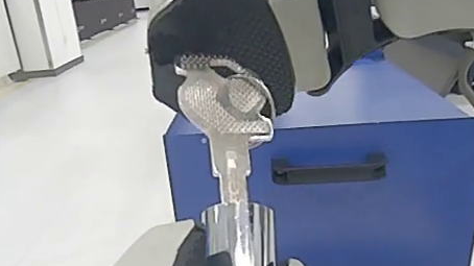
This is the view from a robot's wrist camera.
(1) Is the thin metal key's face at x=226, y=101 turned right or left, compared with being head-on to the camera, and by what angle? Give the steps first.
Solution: Normal (right, down, forward): x=0.10, y=-0.24, z=-0.97
Result: 5 degrees right
